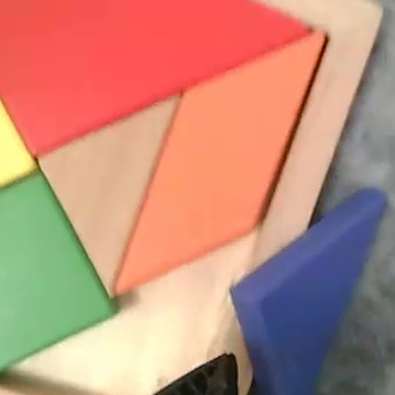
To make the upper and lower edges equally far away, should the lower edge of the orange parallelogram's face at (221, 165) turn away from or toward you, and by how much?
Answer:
Turn it away from me by 6°.
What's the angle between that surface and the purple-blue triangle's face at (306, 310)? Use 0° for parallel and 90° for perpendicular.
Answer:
38°.
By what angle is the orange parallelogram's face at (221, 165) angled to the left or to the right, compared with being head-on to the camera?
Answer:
0°.
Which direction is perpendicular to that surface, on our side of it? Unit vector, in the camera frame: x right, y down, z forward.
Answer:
(-0.05, -0.04, -1.00)
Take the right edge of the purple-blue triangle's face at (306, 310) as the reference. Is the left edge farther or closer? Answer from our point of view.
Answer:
Closer.
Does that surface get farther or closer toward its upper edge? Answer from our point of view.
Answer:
Closer.
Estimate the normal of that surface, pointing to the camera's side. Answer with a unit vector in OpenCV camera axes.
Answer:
(0.54, 0.19, -0.82)
